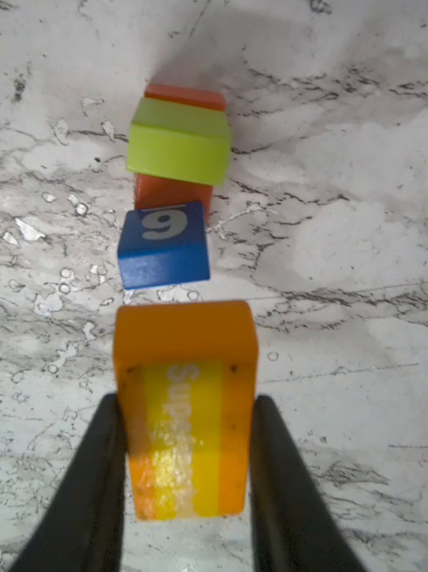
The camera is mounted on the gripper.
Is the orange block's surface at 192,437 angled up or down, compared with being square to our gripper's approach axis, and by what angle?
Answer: 1 deg up
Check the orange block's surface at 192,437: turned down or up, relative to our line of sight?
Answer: Down
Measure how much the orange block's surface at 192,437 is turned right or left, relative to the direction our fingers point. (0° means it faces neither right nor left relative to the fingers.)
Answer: 2 deg right
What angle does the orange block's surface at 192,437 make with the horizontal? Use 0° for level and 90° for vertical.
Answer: 3 deg
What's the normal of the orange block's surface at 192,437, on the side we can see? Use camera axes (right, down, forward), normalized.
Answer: x=0.08, y=0.63, z=-0.77
